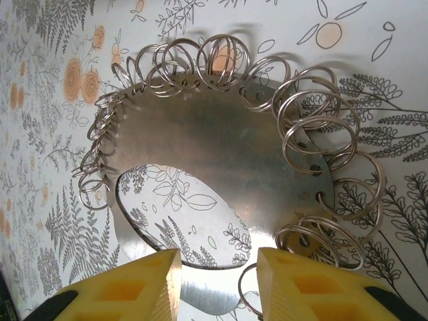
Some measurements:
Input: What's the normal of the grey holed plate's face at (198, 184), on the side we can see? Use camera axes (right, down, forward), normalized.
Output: x=-0.66, y=0.02, z=-0.75
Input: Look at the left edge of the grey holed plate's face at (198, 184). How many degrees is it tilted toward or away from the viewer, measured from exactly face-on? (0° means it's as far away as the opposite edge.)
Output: away by 45 degrees
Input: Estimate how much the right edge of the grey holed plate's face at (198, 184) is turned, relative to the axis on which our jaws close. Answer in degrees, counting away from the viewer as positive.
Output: -41
